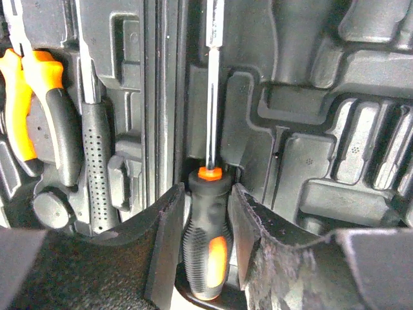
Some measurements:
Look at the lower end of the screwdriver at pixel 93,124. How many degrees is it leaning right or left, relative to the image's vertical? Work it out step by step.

Ends: lower 105,232; upper 81,0
Result: 6 deg right.

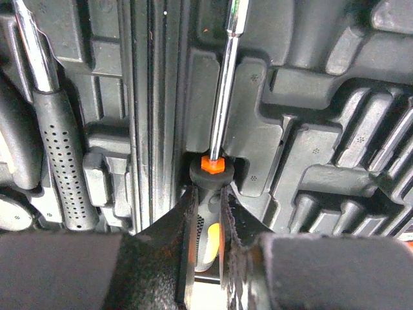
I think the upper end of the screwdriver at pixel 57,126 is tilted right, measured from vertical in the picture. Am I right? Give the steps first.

Ends: upper 23,0; lower 85,231
Result: Nope.

